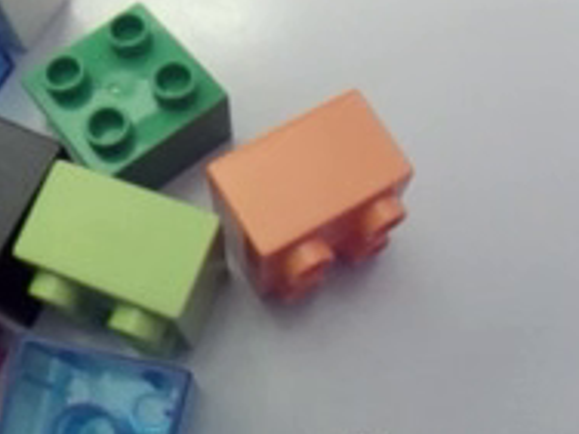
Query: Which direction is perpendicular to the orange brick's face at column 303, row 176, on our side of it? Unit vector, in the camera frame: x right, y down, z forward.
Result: x=0.05, y=-0.33, z=-0.94
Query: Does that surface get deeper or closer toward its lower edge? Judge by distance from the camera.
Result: Closer.
